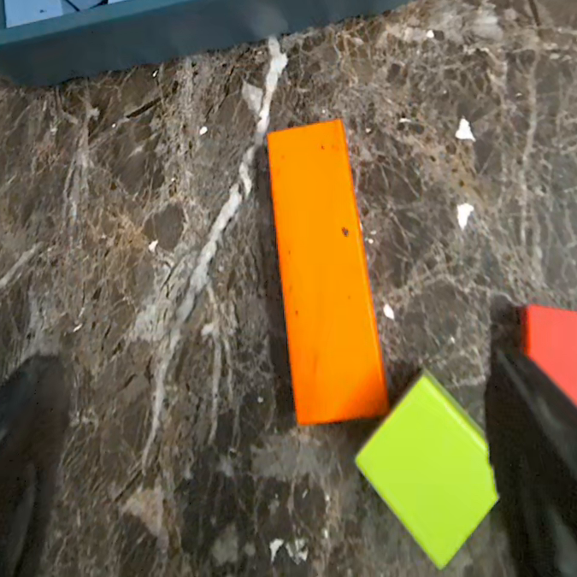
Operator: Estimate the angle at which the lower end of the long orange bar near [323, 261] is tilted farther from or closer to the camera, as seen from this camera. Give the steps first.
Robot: Ends: lower [339, 422]; upper [309, 123]
Axis, upper to lower (right, down, forward): (0.08, 0.99, -0.07)
Result: 6° closer
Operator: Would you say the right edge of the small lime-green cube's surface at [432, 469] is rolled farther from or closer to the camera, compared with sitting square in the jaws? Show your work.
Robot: Normal (right, down, forward): (-0.20, -0.05, -0.98)
Line between the fingertips: (1.00, -0.01, 0.03)
Result: Closer
